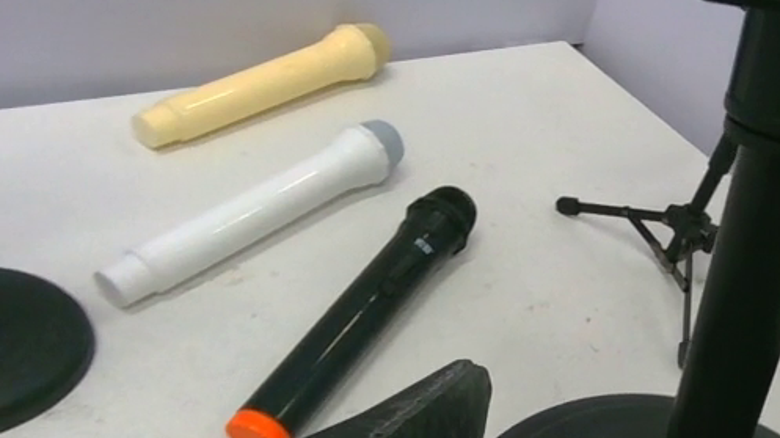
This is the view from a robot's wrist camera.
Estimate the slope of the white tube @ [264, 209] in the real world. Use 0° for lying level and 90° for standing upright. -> 4 deg
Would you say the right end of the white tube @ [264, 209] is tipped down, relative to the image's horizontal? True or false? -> false
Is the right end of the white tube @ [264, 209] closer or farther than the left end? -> farther
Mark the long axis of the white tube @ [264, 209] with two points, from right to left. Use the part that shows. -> [399, 136] and [105, 294]
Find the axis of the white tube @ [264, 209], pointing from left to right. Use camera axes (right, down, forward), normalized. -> (0.68, -0.48, 0.55)
